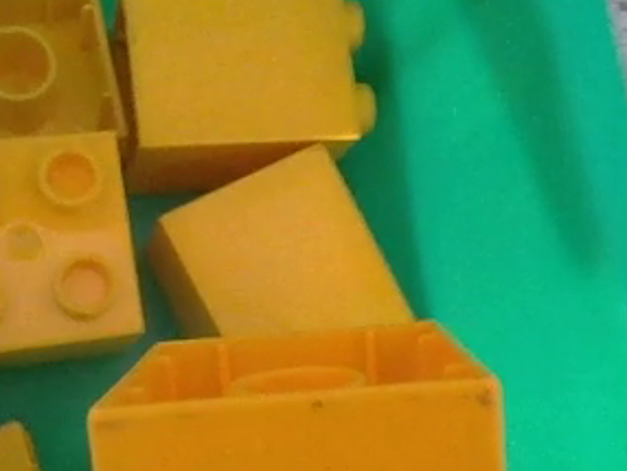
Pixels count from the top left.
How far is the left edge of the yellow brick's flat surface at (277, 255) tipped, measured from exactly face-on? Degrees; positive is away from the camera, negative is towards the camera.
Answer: -13
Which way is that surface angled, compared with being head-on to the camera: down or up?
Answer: up
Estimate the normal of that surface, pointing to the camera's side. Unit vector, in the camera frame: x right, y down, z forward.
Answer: [0.27, -0.19, -0.95]
